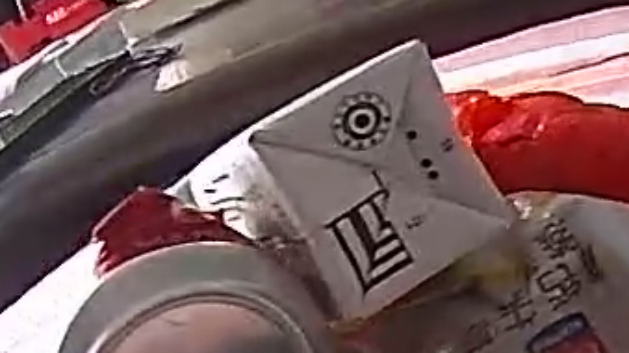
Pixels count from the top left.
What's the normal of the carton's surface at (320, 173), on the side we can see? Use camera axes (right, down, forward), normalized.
x=0.28, y=-0.08, z=-0.96
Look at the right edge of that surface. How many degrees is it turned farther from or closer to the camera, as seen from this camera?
Farther by 17 degrees.
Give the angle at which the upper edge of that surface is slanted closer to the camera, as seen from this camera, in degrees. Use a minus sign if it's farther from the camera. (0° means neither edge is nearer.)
-5
